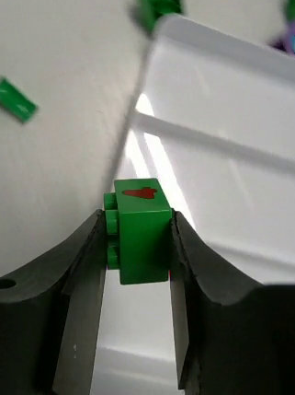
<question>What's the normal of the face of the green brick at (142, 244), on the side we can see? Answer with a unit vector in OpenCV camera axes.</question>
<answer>[0.09, 0.36, -0.93]</answer>
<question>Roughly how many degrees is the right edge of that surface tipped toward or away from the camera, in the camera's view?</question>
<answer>5 degrees away</answer>
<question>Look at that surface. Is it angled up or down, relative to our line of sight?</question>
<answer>Down</answer>
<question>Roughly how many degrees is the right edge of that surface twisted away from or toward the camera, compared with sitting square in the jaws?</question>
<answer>6 degrees away</answer>
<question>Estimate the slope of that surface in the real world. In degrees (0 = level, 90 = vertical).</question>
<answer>22 degrees</answer>
